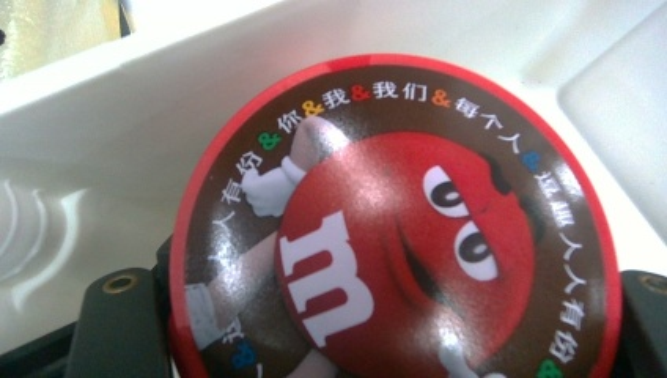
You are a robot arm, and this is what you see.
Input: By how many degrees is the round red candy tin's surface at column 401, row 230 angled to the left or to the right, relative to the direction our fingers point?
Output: 0°
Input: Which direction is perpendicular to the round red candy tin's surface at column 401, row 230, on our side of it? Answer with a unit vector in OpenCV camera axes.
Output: x=0.01, y=-0.21, z=-0.98
